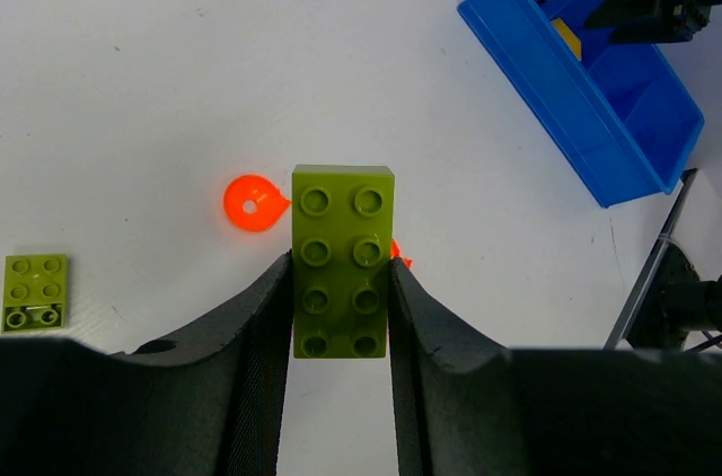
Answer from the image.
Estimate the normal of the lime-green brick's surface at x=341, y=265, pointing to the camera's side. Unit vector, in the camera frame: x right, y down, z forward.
[0.06, 0.24, -0.97]
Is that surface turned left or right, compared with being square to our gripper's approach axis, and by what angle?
right by 5 degrees
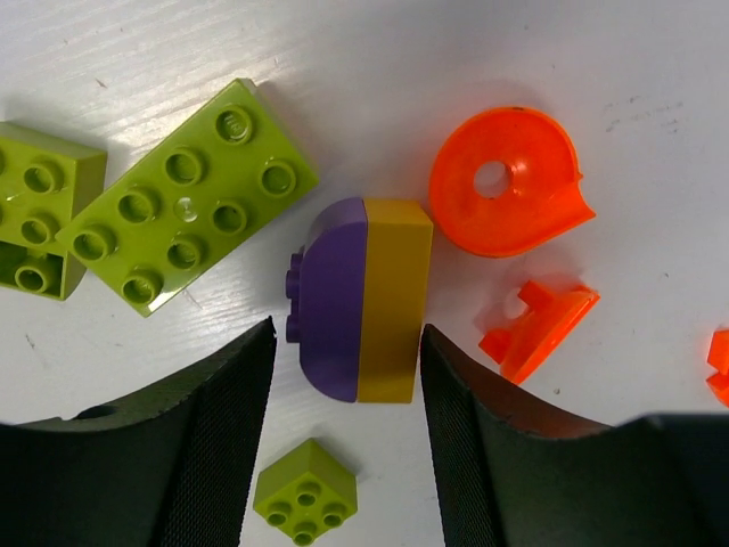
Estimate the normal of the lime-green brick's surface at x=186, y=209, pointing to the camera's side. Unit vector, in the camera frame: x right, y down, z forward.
[0.12, 0.40, -0.91]
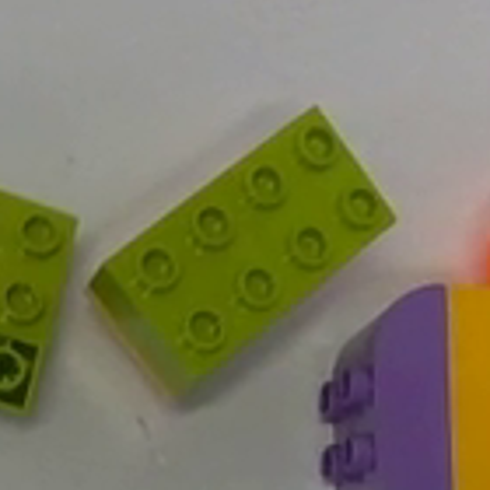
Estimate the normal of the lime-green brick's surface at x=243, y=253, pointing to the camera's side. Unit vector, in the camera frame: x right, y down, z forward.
[0.31, -0.28, -0.91]
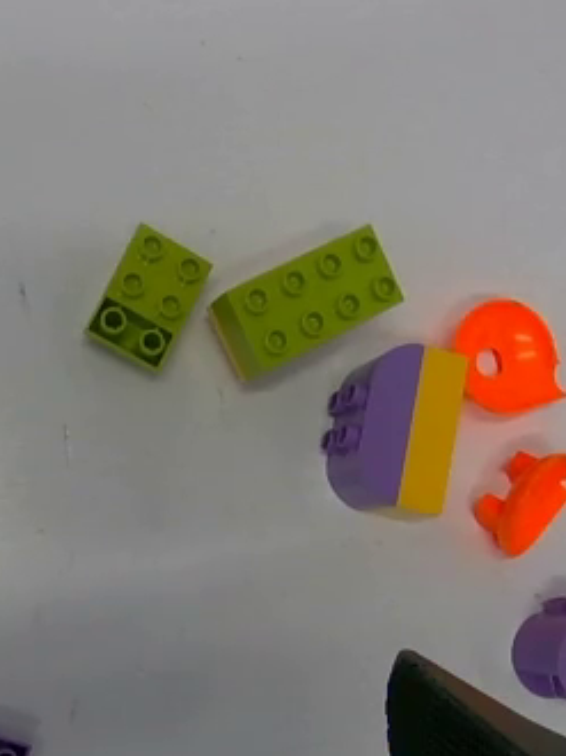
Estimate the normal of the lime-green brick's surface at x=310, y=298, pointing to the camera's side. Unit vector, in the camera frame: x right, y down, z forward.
[0.38, -0.15, -0.91]
